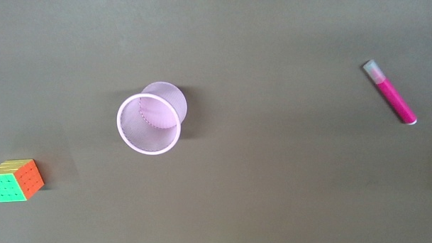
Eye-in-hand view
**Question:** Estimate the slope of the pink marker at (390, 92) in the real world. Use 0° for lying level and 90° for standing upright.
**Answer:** 1 degree.

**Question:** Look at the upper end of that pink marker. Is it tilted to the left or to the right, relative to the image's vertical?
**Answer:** Left.

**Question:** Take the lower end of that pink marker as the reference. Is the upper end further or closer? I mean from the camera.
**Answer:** Closer.

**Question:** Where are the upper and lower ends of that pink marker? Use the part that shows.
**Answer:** (367, 62) and (413, 123)

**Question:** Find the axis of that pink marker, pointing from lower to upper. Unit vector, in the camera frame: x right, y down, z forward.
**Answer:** x=-0.72, y=-0.67, z=-0.18

